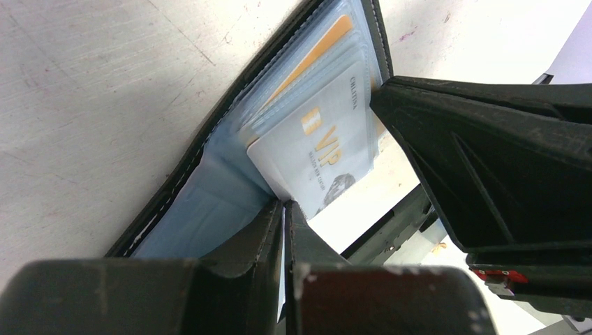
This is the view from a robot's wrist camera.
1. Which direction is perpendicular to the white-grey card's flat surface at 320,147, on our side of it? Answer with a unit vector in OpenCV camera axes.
x=0.61, y=0.53, z=-0.59
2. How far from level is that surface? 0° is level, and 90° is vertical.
5 degrees.
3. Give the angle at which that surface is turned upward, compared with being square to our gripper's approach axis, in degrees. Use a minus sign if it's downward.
8
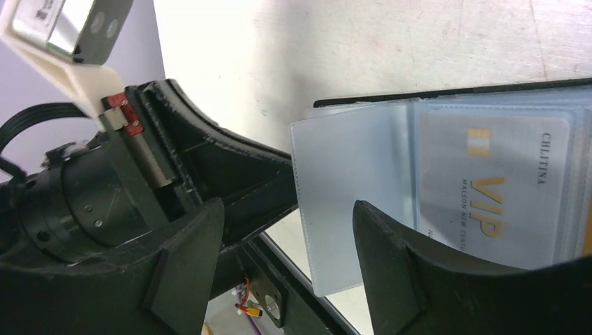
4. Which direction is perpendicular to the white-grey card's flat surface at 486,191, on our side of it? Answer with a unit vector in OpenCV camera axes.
x=-0.81, y=0.20, z=-0.55
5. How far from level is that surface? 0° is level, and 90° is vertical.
5 degrees.
